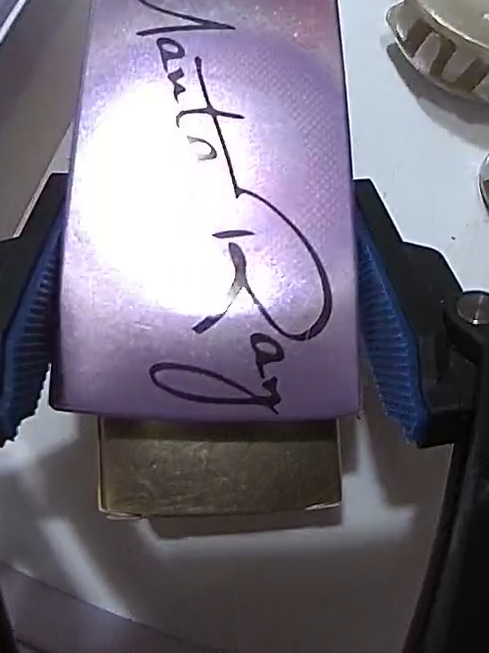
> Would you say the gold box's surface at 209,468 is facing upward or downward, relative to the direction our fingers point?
Up
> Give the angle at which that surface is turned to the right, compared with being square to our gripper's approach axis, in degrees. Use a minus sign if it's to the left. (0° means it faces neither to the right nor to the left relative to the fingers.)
-5
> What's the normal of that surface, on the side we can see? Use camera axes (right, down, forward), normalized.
(0.02, -0.04, -1.00)
